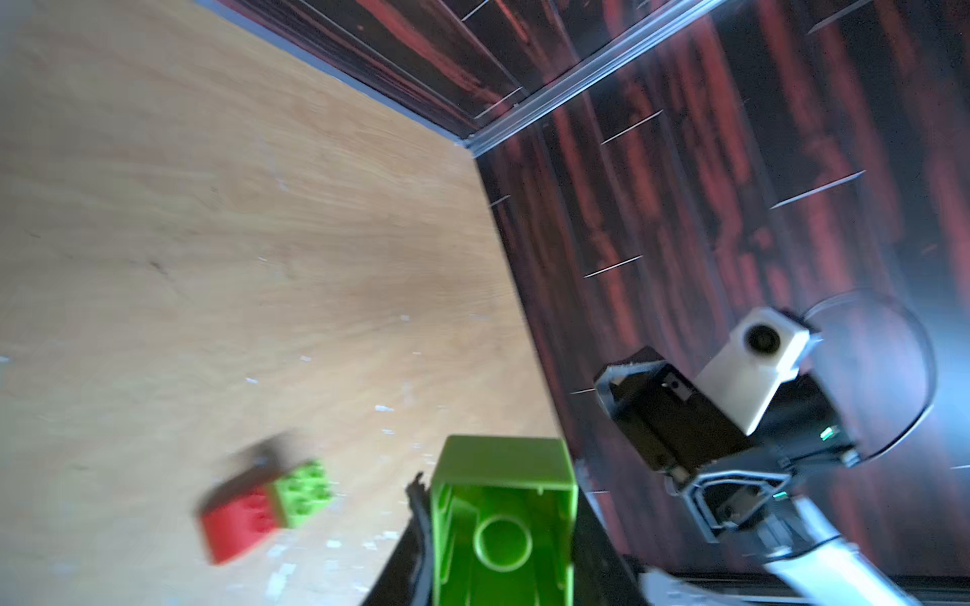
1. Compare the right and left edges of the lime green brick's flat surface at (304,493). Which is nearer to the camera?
left
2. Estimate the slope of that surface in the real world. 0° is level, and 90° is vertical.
4 deg
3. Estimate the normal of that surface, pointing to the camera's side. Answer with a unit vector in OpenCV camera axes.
x=0.79, y=-0.30, z=-0.54
